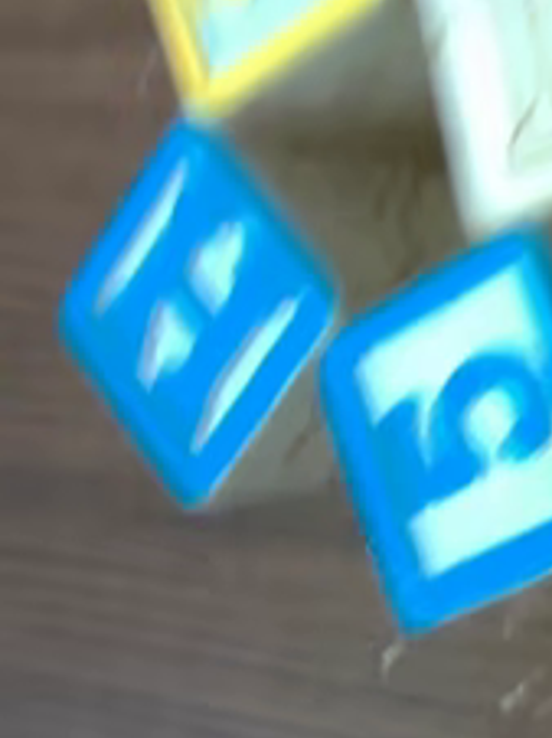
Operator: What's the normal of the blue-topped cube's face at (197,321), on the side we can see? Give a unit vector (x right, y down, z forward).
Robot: [-0.80, 0.06, -0.59]
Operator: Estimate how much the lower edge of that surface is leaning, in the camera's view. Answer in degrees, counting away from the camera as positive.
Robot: 3
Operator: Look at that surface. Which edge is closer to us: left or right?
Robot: the right edge
